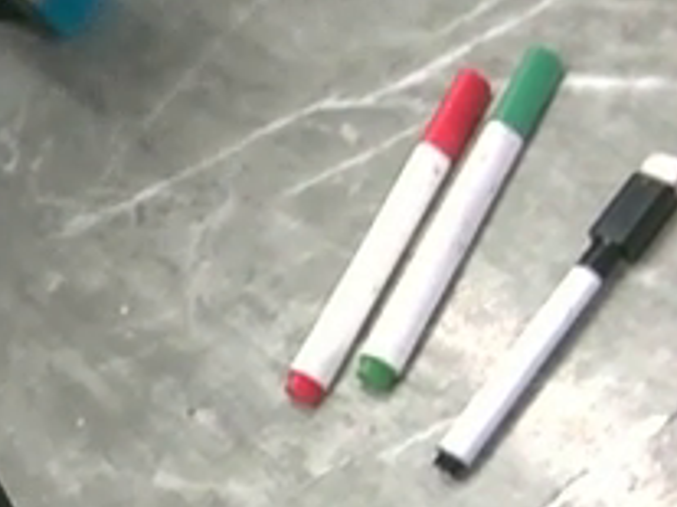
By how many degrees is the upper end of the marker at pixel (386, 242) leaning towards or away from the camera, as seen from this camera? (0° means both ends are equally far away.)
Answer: 20 degrees away
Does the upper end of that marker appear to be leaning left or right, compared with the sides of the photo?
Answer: right
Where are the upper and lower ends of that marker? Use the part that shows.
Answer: (479, 73) and (297, 403)
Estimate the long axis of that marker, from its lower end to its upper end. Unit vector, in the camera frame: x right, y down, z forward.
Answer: x=0.44, y=-0.84, z=0.32
